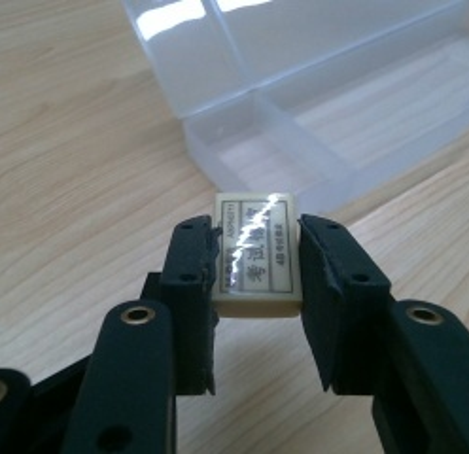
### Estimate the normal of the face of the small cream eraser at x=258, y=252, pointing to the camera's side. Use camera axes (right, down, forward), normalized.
[0.02, -0.59, -0.81]

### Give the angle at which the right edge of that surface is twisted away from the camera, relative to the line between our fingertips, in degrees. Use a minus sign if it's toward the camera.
-1

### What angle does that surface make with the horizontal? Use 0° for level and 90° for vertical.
2 degrees

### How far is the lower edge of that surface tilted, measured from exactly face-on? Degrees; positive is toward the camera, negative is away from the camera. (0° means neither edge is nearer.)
33

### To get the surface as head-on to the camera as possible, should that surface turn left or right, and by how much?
turn it 5 degrees left

